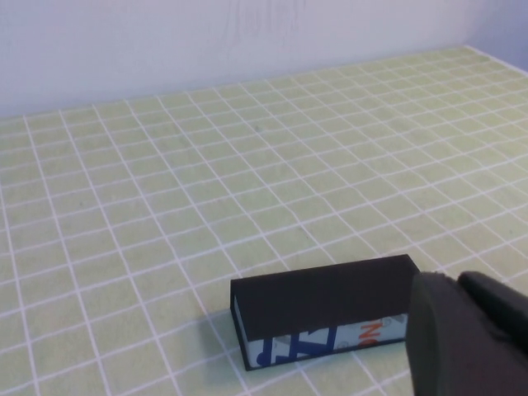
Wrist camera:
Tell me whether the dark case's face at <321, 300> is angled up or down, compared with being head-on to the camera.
Up

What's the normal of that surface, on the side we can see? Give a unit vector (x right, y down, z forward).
x=0.06, y=-0.78, z=-0.62

